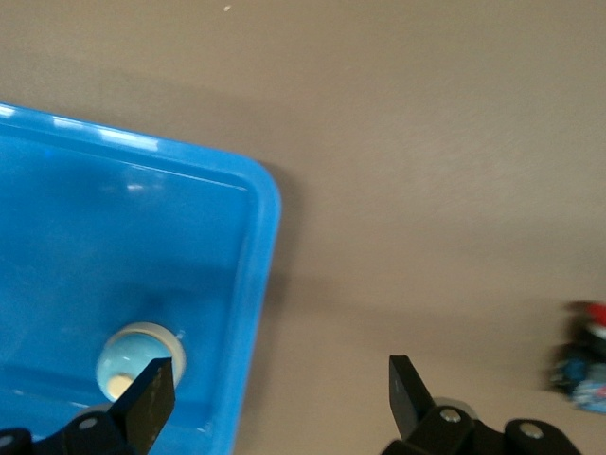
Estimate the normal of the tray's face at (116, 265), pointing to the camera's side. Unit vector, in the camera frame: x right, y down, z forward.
x=-0.04, y=0.15, z=-0.99
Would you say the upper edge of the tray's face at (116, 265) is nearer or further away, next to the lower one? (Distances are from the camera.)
Nearer.
